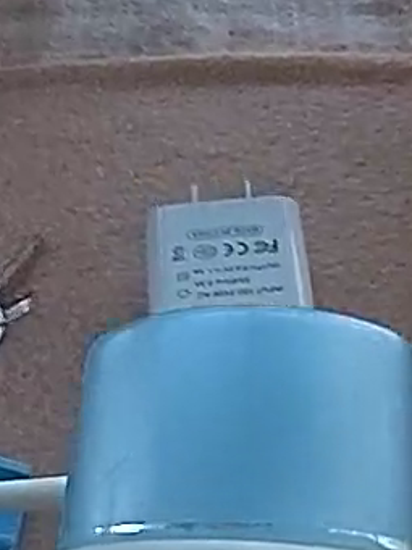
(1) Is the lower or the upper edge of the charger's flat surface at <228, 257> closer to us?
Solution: The lower edge
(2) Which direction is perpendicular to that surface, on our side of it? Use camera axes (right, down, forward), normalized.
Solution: x=-0.06, y=-0.67, z=-0.74
